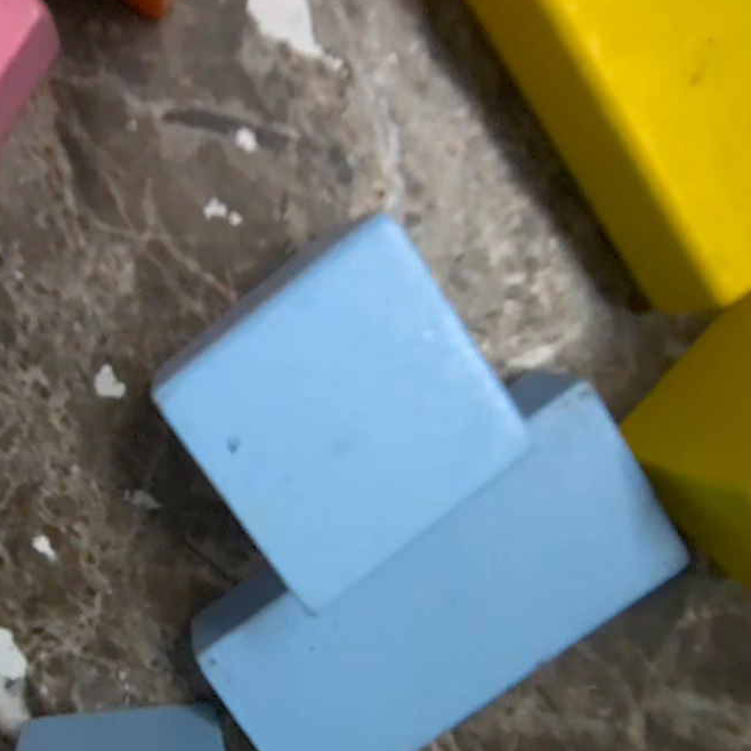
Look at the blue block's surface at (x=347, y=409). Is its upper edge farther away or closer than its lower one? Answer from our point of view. closer
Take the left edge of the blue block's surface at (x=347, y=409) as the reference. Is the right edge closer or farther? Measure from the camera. farther
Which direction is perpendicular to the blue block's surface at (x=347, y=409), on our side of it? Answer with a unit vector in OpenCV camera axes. (0.25, 0.10, -0.96)
